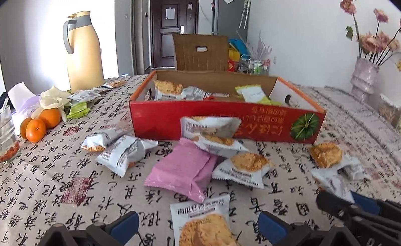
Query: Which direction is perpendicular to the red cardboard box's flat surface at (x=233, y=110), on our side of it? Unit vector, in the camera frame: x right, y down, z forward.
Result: [0.05, 0.52, -0.85]
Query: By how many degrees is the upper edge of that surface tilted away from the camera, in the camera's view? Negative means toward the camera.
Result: -28
